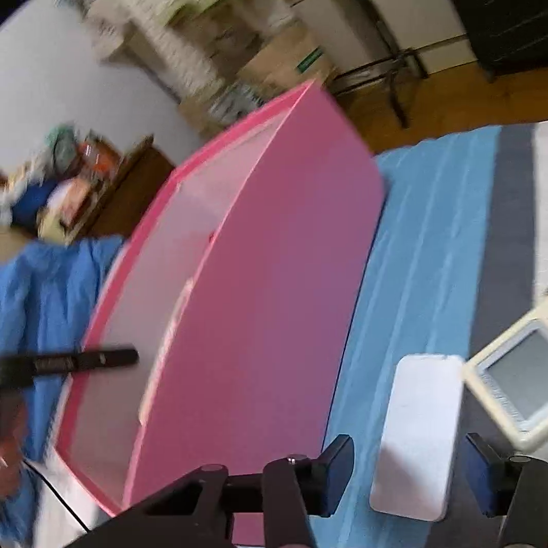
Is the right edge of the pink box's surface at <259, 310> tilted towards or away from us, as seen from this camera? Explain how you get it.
Normal (right, down, forward): x=0.67, y=-0.14, z=-0.73
Result: Away
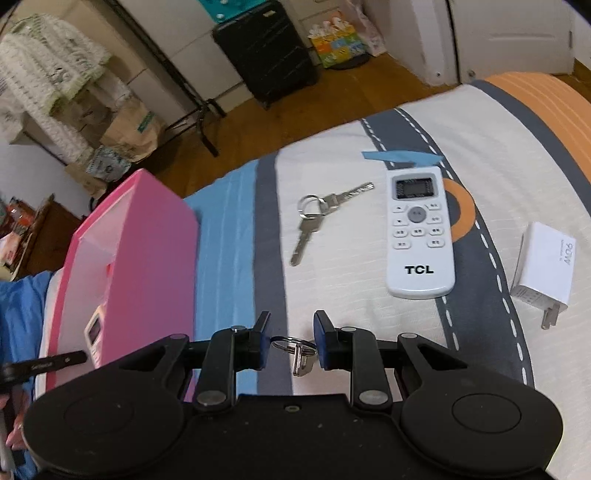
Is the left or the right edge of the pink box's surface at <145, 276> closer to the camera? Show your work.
Normal (right, down, forward): x=0.89, y=-0.35, z=-0.29
Result: Left
